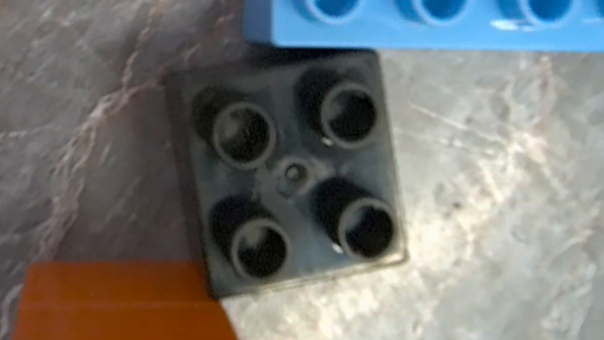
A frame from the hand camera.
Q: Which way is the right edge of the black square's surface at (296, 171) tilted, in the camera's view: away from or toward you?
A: Away
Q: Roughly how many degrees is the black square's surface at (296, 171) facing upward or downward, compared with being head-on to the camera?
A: Down by 13°
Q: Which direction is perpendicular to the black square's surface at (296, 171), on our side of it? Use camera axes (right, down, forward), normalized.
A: (0.29, 0.22, -0.93)
